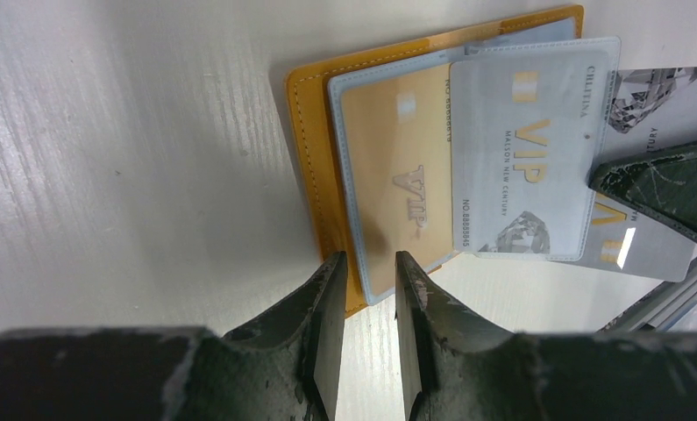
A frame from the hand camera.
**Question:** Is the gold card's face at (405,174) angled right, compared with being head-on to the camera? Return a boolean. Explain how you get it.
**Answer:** Normal (right, down, forward): x=0.53, y=0.31, z=-0.79
Result: true

